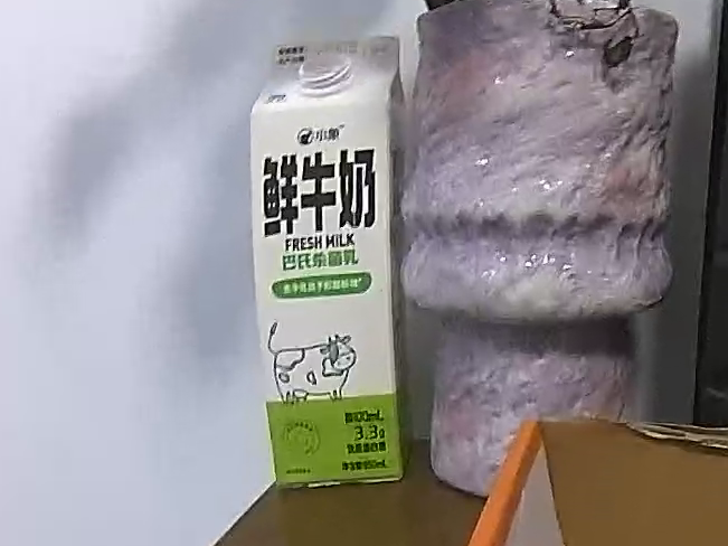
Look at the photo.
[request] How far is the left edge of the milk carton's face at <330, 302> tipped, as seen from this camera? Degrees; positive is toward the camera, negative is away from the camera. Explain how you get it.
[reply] Normal (right, down, forward): (-0.15, 0.14, -0.98)
Result: -11
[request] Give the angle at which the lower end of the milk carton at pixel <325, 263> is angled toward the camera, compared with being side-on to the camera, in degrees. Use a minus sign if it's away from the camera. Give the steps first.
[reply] Ends: lower <347, 486>; upper <322, 40>
Axis, upper to lower (right, down, forward): (0.08, 0.99, 0.12)
Result: -7
